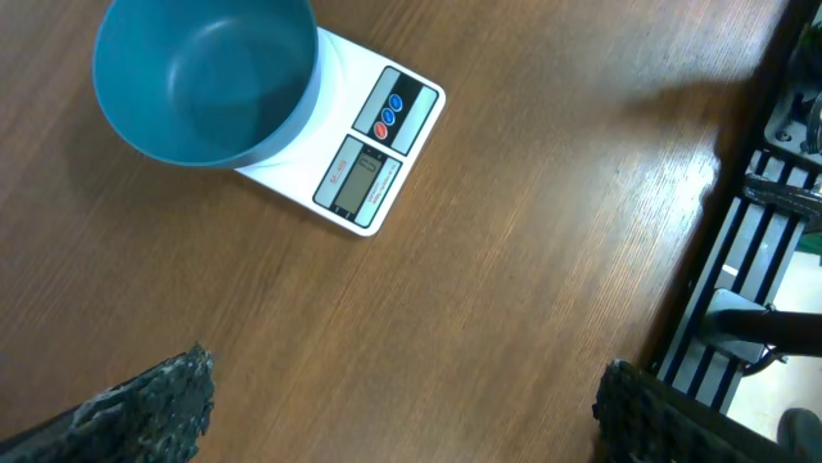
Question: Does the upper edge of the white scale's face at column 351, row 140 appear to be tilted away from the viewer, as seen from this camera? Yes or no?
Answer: Yes.

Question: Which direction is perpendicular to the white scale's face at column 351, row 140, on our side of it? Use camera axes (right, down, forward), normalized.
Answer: x=0.06, y=-0.09, z=-0.99

